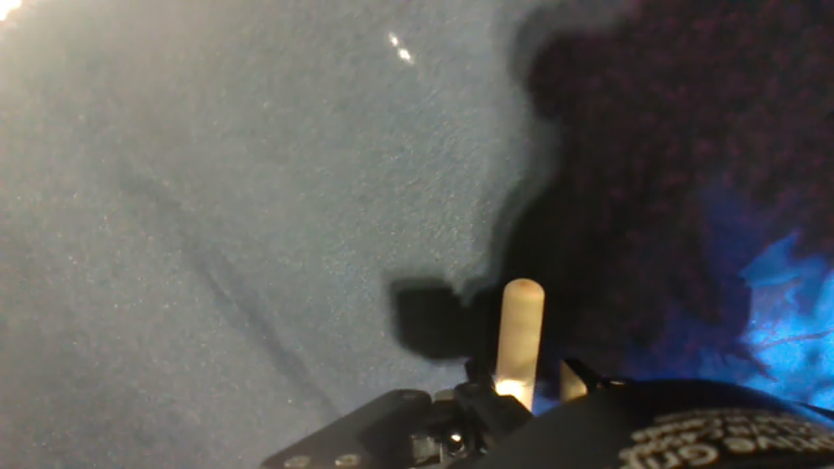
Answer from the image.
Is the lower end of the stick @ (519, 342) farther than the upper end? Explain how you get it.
Ends: lower (513, 407); upper (525, 280)
Axis, upper to lower (right, down, forward): (-0.02, 0.94, 0.35)
Result: yep

